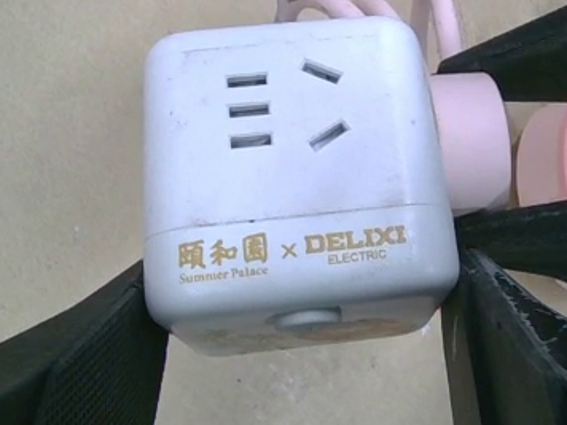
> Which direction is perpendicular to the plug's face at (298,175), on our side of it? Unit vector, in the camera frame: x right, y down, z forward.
(-0.04, -0.33, -0.94)
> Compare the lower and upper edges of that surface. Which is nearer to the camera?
lower
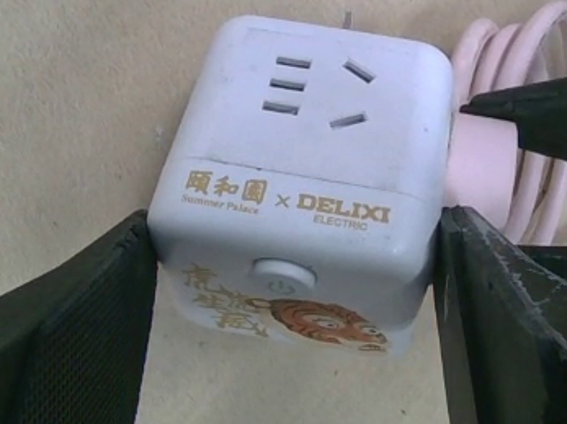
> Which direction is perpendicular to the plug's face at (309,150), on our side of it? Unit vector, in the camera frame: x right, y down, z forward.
(-0.04, -0.47, -0.88)
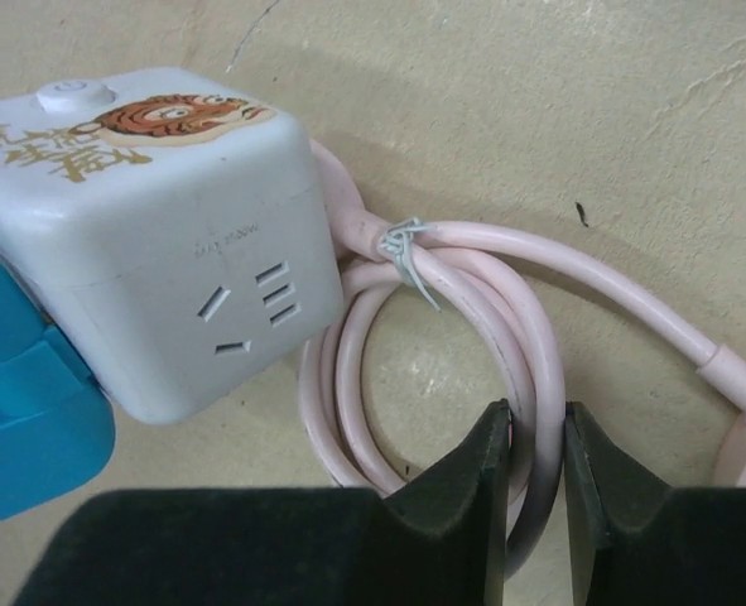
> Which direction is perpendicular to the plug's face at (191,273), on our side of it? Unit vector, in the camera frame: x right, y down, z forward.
(0.61, 0.37, -0.70)
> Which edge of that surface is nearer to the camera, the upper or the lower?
upper
